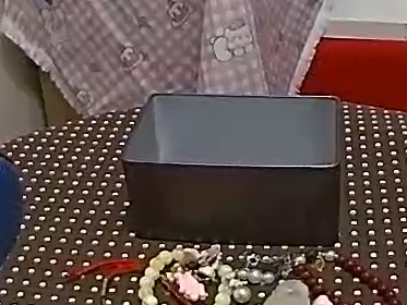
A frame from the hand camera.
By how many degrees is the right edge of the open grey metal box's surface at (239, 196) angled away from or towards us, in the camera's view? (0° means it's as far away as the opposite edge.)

Towards us by 7 degrees

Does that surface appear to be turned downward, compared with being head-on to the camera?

Yes

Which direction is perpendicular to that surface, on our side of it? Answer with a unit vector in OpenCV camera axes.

x=-0.15, y=0.55, z=-0.82

